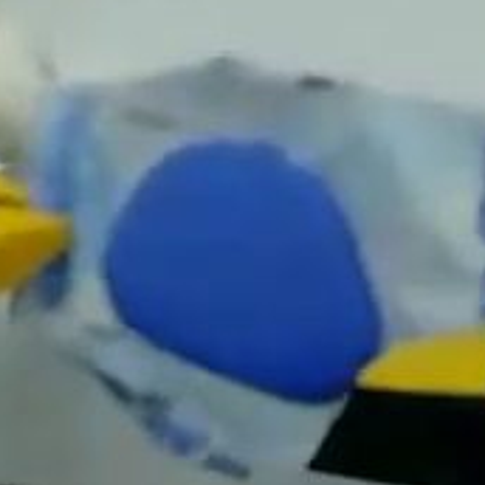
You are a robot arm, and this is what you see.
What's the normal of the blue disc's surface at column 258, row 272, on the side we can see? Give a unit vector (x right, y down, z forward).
x=-0.64, y=-0.12, z=-0.76
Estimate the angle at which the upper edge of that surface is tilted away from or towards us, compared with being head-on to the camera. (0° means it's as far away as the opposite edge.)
away by 5 degrees
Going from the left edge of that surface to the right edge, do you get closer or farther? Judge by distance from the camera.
closer
